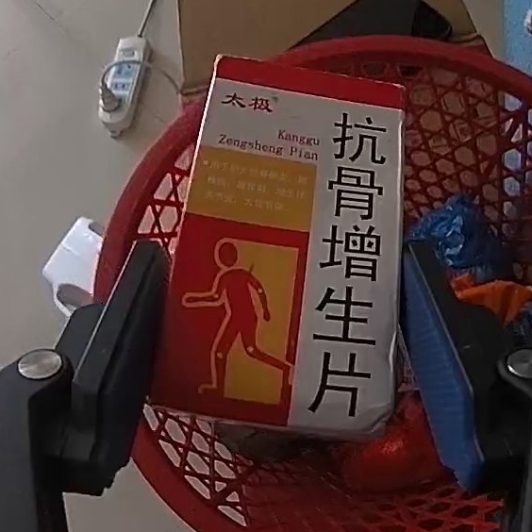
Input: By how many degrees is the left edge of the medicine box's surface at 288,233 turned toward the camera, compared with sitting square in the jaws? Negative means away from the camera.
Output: 3
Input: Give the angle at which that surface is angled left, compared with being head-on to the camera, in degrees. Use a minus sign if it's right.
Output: -5
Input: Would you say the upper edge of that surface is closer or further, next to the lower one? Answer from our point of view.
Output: Further
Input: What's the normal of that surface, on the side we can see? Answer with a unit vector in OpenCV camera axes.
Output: x=0.05, y=-0.30, z=-0.95
